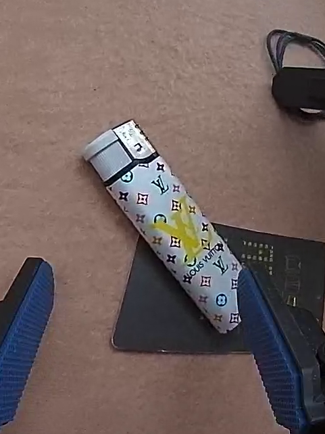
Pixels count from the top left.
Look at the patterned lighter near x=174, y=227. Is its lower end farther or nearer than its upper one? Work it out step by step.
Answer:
Ends: lower x=244, y=320; upper x=104, y=132
Axis, upper to lower (right, down, forward): (0.59, 0.80, 0.14)
Result: Farther.
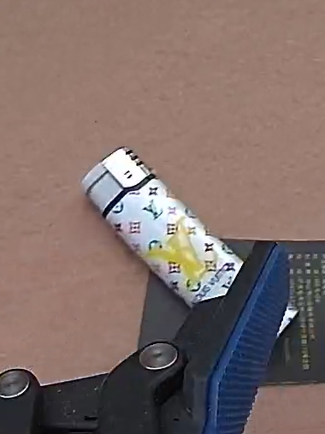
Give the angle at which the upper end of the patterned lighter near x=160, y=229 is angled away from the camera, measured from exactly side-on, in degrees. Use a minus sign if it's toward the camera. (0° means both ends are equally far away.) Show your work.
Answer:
Ends: upper x=100, y=160; lower x=224, y=294
Axis, lower to upper (right, down, forward): (-0.67, -0.70, 0.24)
Result: 13
